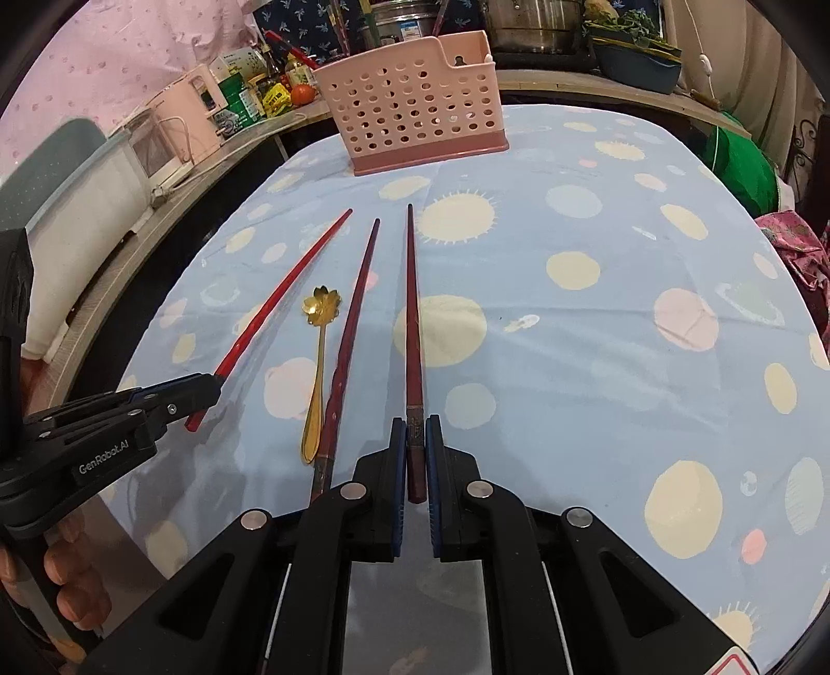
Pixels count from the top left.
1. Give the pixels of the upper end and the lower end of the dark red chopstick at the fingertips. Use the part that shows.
(409, 204) and (418, 504)
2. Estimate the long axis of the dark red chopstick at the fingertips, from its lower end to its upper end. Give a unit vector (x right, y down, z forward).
(-0.02, -0.68, 0.74)
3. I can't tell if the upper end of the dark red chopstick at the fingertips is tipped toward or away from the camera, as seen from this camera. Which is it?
Away from the camera.
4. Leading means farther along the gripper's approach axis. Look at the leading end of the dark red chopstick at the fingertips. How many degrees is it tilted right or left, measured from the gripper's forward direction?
2 degrees left.
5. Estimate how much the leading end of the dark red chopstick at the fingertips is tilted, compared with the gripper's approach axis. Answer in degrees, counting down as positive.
-30
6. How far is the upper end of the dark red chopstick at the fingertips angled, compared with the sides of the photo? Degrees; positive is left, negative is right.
2
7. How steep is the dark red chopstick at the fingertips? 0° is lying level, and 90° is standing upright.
10 degrees.
